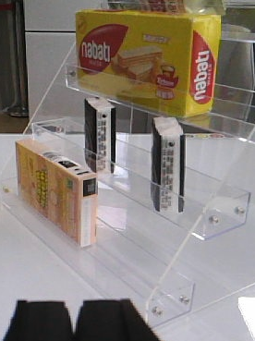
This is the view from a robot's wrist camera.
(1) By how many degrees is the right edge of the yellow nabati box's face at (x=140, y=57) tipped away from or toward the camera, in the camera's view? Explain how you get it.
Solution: Normal (right, down, forward): (-0.78, 0.21, -0.59)
Result: toward the camera by 50°
